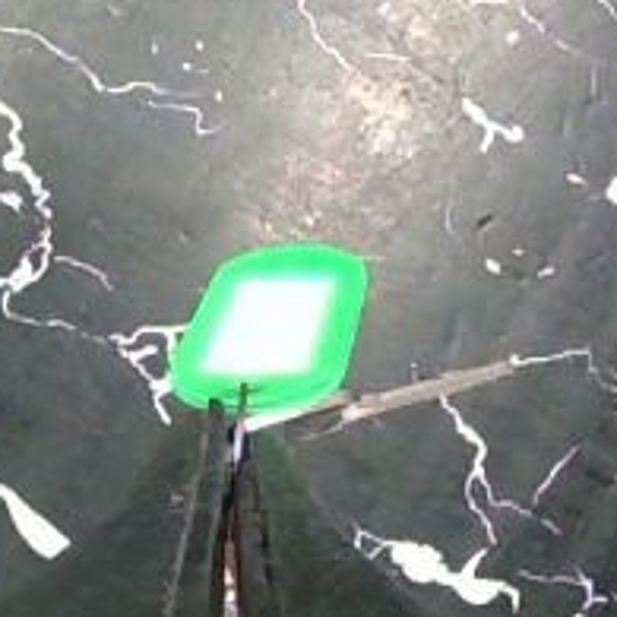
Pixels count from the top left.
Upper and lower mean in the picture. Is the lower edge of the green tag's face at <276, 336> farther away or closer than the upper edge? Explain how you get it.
Normal (right, down, forward): [0.02, -0.67, -0.74]
Result: closer

